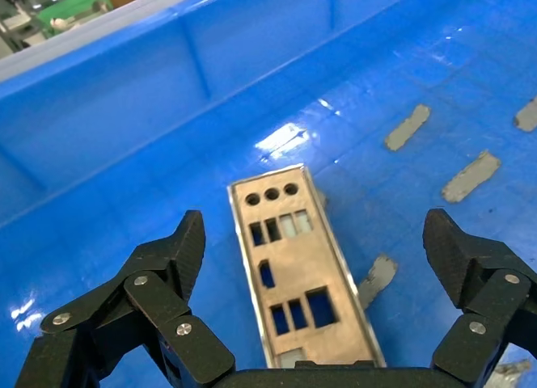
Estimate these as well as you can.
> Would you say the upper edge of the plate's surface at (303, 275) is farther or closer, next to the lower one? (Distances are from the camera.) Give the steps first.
Normal (right, down, forward): [-0.13, -0.54, -0.83]
Result: Farther
